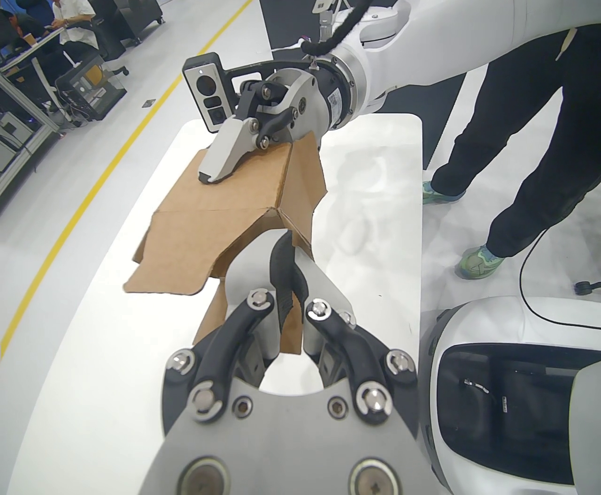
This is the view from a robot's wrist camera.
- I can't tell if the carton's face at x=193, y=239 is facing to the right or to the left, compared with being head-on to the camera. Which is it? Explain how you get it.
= Normal (right, down, forward): (-0.13, -0.49, -0.86)
Result: Left
